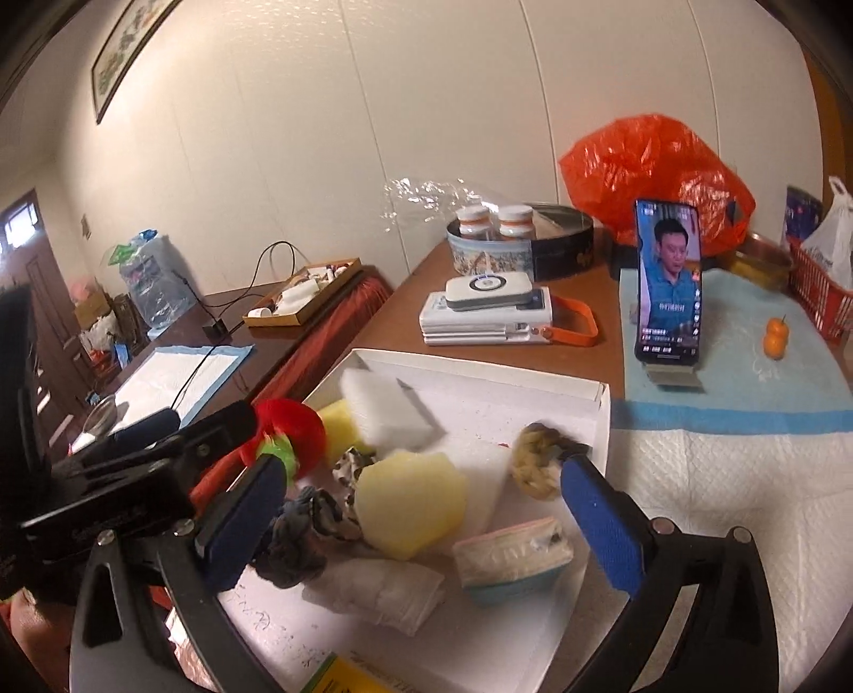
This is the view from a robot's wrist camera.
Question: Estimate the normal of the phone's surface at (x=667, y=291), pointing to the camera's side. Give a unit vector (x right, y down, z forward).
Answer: x=-0.40, y=0.17, z=-0.90

